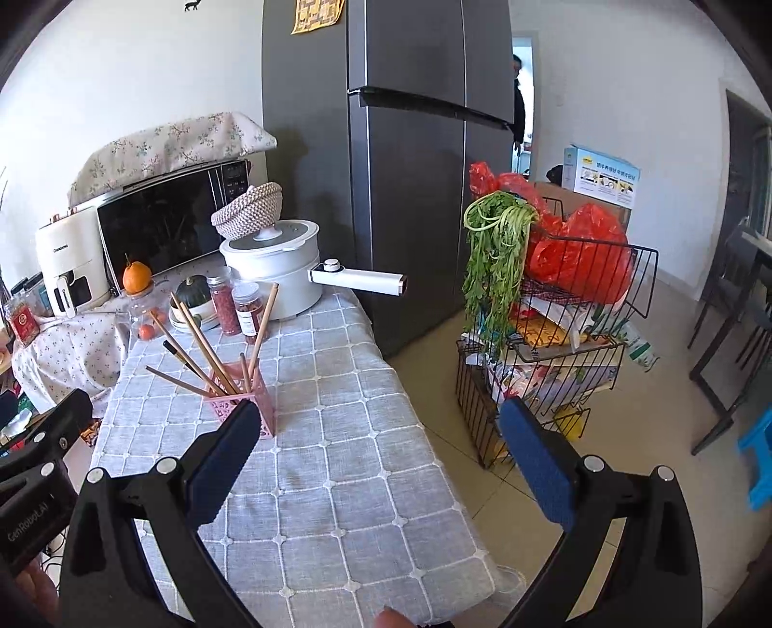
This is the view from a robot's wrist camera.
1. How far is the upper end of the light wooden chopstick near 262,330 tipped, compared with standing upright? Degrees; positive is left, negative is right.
-35
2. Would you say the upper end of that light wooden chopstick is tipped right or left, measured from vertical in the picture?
Right
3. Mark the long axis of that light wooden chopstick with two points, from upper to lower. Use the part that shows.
277,283 and 248,377
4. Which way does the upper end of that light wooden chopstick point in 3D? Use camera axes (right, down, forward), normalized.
[0.33, -0.94, 0.01]
